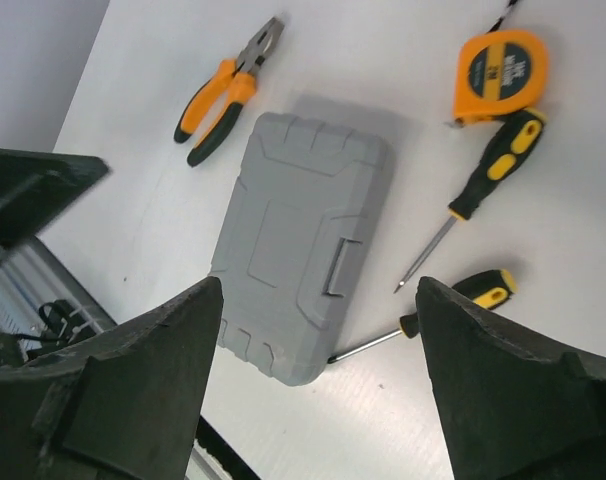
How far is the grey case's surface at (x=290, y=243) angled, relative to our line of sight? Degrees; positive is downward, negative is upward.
-4

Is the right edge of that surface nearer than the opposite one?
Yes

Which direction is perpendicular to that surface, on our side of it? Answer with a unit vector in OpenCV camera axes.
x=-0.49, y=-0.07, z=-0.87

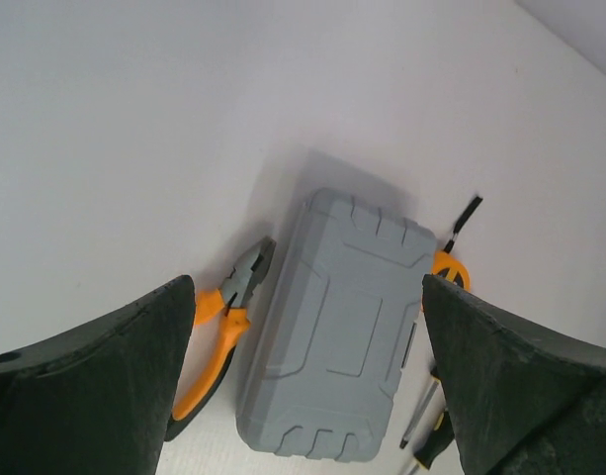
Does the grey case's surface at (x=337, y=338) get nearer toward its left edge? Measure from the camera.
Yes

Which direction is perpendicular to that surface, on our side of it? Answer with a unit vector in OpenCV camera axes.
x=0.36, y=0.03, z=-0.93

